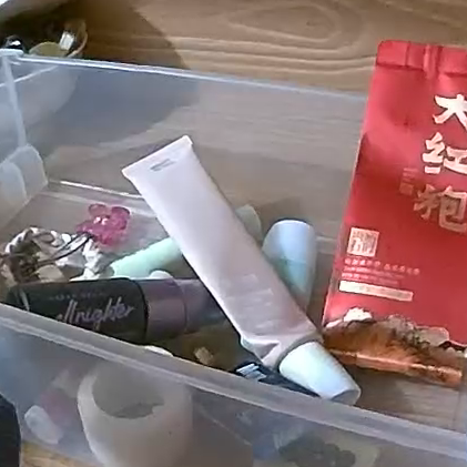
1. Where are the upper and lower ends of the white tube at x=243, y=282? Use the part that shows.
x=151, y=148 and x=337, y=415
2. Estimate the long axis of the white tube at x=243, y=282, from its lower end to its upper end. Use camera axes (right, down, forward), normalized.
(-0.47, -0.65, 0.59)
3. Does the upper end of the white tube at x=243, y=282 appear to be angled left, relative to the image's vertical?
yes
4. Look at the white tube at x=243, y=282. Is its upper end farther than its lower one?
yes
